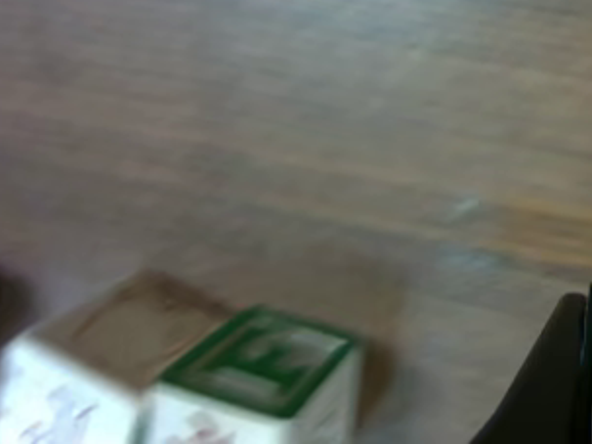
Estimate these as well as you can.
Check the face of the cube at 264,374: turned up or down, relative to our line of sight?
Up.
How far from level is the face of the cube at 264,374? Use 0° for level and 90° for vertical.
85°.
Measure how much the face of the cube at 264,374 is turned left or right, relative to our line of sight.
2° right.
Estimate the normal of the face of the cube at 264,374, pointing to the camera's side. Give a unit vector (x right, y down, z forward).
(0.08, -0.83, -0.55)
